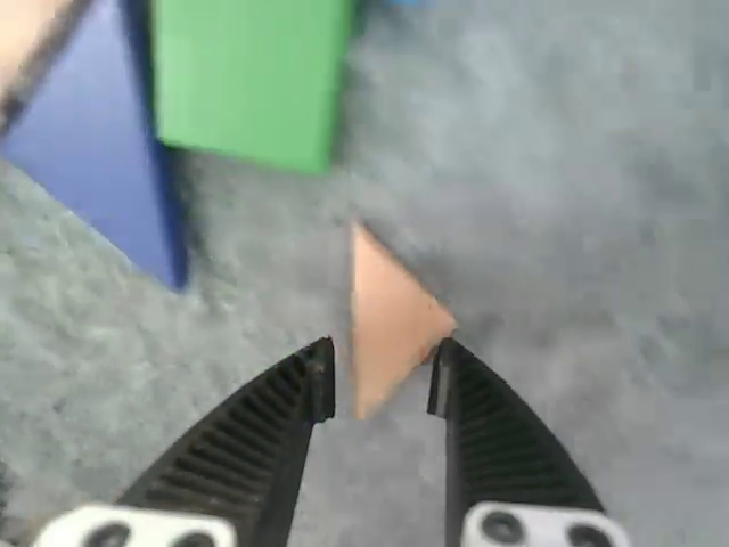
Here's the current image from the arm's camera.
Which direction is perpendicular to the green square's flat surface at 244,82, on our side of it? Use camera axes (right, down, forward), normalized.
(-0.05, 0.43, -0.90)
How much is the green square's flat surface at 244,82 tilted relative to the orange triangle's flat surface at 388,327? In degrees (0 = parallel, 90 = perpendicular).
1°
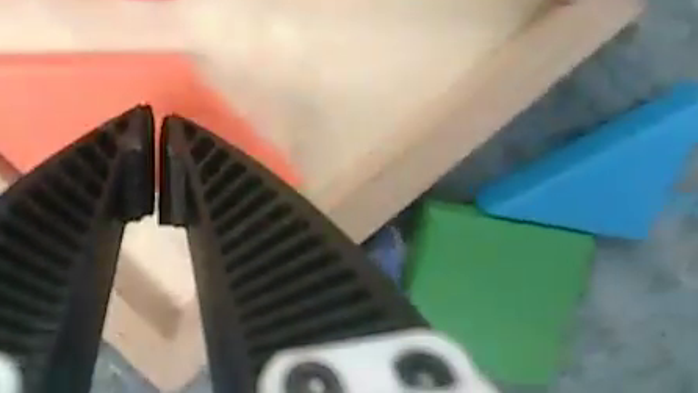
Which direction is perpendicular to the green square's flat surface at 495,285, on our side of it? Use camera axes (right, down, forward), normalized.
(0.23, 0.37, -0.90)
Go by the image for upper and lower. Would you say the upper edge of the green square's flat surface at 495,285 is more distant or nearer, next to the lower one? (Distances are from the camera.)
Nearer
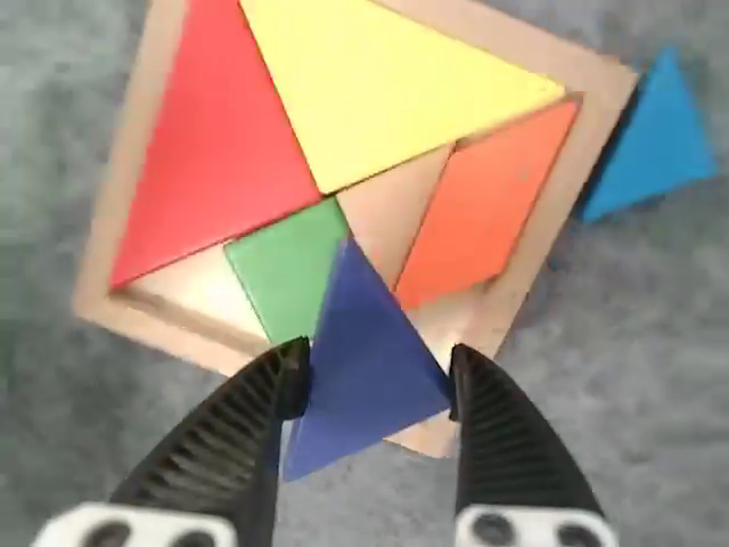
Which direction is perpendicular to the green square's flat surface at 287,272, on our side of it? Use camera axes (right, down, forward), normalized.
(-0.11, 0.24, -0.96)
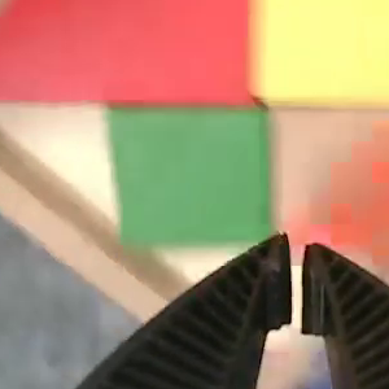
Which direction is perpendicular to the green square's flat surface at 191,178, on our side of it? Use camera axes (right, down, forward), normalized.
(-0.23, 0.39, -0.89)
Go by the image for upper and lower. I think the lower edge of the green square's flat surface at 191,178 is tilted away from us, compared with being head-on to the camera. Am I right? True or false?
True
